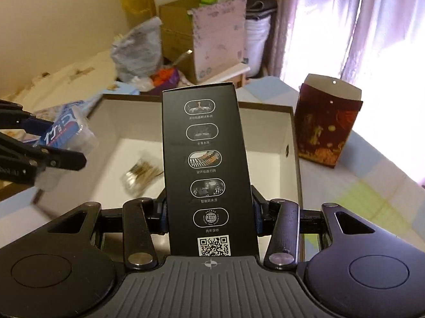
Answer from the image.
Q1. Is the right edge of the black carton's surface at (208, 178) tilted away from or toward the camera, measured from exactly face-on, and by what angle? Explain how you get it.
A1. Normal (right, down, forward): [0.00, -0.27, -0.96]
Result: 1 degree toward the camera

